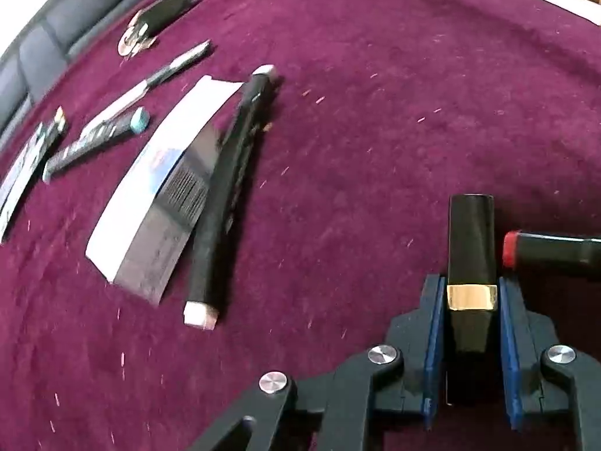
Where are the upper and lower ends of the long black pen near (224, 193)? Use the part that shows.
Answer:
(269, 64) and (200, 328)
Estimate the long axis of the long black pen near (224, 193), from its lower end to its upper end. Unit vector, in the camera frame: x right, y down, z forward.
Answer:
[0.13, -0.90, 0.41]
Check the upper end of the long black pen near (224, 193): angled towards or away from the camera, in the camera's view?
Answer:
Away from the camera.
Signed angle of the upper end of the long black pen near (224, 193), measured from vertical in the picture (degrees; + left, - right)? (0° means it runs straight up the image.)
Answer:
-15
